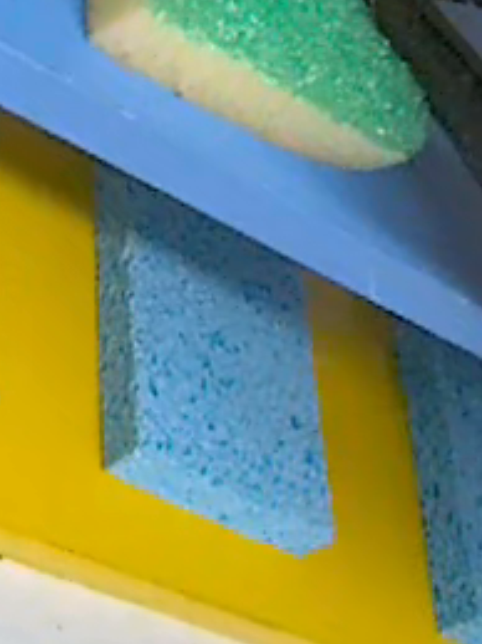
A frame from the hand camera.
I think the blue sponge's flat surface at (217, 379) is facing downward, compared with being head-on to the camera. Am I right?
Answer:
no
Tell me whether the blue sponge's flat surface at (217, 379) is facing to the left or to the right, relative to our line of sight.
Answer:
right
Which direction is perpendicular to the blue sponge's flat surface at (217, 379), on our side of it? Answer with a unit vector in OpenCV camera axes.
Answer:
x=0.72, y=-0.41, z=-0.56
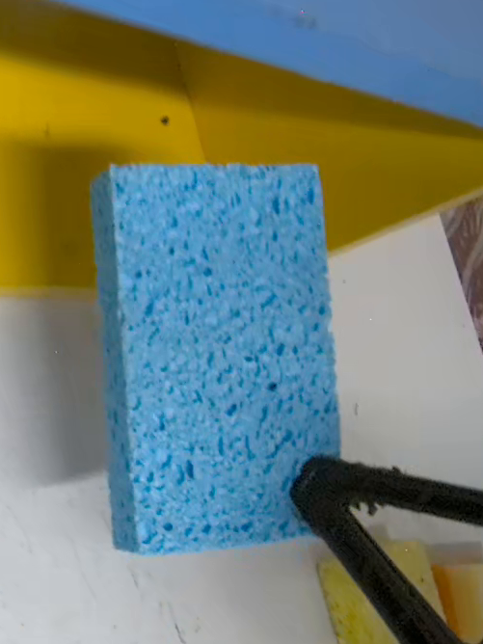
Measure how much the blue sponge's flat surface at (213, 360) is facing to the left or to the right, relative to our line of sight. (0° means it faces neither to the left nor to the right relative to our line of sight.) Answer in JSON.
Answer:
{"direction": "right", "degrees": 39}
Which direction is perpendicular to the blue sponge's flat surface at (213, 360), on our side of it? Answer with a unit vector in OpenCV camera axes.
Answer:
x=0.65, y=-0.14, z=-0.75
